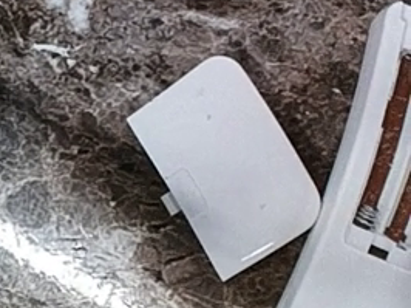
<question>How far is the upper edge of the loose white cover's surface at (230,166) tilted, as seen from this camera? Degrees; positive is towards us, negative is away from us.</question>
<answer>4</answer>
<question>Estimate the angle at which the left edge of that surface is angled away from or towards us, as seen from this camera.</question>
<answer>0 deg</answer>
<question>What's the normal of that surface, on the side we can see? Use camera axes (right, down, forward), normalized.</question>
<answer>[-0.04, 0.04, -1.00]</answer>
